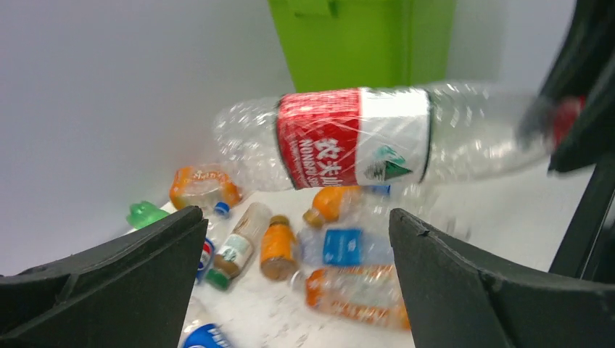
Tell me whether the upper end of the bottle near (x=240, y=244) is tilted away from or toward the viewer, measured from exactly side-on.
Away
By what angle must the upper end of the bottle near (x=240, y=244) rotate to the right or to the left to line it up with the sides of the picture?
Turn it left by 29 deg
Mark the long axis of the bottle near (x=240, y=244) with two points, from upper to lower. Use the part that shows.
(x=263, y=203) and (x=215, y=287)
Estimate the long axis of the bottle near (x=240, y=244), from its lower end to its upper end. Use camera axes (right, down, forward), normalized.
x=0.35, y=-0.72, z=0.60
